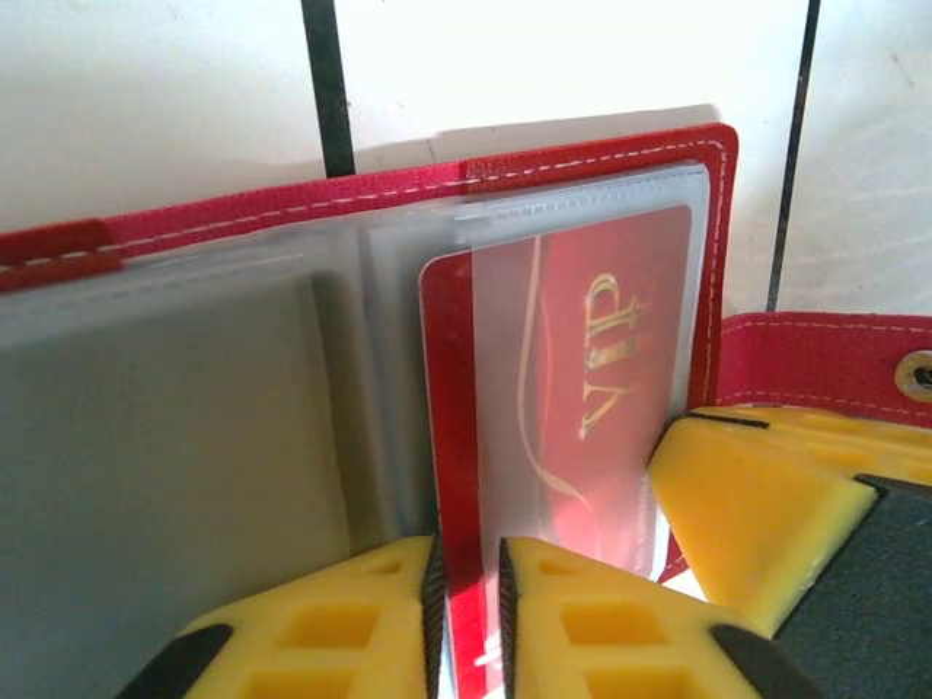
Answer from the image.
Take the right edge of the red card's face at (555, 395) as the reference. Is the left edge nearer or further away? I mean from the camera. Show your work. Normal (right, down, forward): x=0.56, y=0.29, z=-0.77
Result: nearer
